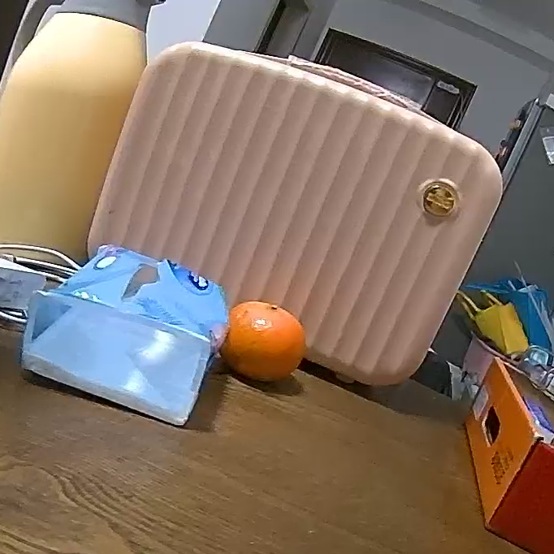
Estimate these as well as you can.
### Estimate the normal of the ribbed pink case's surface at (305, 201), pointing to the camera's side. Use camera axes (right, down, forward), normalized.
[-0.13, 0.14, -0.98]

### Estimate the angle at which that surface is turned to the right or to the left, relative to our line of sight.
Left by 5 degrees.

